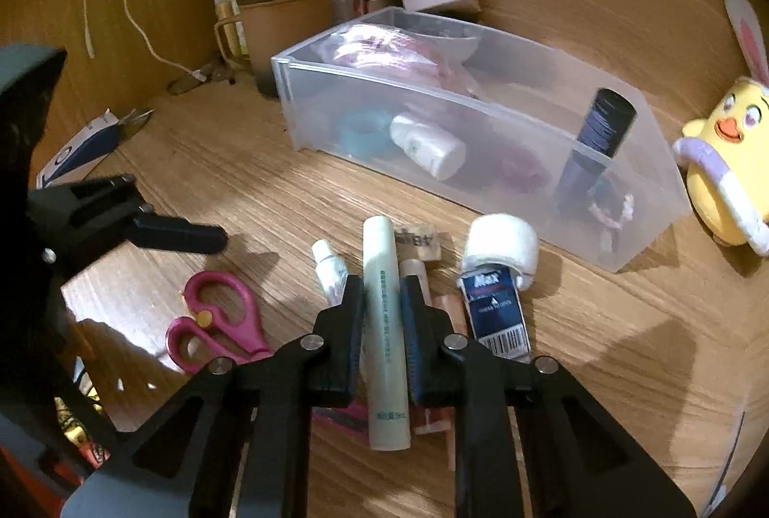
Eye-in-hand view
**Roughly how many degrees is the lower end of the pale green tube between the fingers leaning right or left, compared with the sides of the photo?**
4 deg right

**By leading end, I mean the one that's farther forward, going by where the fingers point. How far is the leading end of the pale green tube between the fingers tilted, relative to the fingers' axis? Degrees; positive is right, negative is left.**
-4

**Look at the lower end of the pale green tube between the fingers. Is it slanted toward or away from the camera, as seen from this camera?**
toward

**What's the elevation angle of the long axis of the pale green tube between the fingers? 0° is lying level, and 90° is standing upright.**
1 deg

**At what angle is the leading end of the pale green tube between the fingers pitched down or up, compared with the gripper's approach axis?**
35 deg up

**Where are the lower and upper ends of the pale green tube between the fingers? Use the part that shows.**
392,451 and 376,216

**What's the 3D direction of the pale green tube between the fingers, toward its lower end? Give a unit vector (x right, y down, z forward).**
[0.06, 0.86, -0.51]

